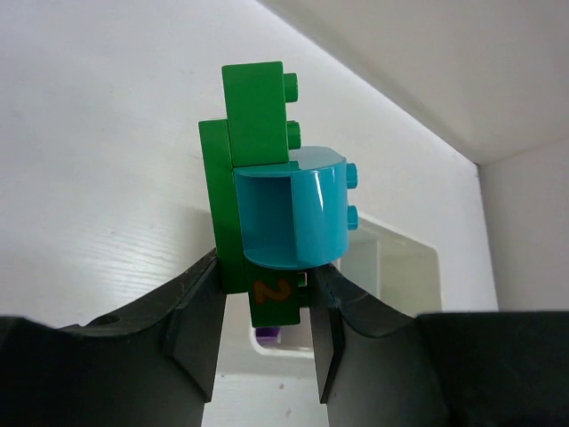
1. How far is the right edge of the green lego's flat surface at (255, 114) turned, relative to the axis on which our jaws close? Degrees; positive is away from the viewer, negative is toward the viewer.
3
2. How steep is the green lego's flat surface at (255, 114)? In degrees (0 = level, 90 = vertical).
45°.
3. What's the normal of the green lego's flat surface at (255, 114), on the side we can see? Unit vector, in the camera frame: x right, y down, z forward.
x=0.04, y=0.19, z=-0.98
